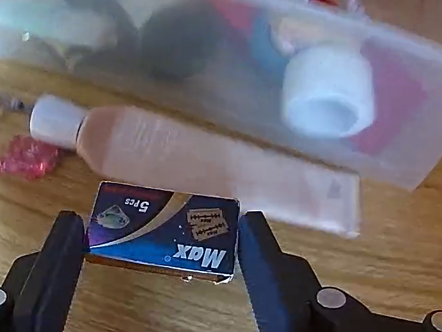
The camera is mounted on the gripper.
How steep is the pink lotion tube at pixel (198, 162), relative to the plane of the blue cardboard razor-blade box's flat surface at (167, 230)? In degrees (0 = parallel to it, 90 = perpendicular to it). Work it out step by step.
Ends: left (31, 114); right (365, 207)
Axis, right to left (right, down, forward): (-0.96, -0.27, 0.02)
Other normal: (0.05, -0.56, -0.83)
Result: 5 degrees

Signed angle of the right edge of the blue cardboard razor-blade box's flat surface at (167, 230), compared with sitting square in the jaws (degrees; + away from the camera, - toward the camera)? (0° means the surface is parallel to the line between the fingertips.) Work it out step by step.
Normal (right, down, forward): (0.05, -0.56, -0.83)
Line between the fingertips: (0.99, -0.01, 0.16)
Result: -5

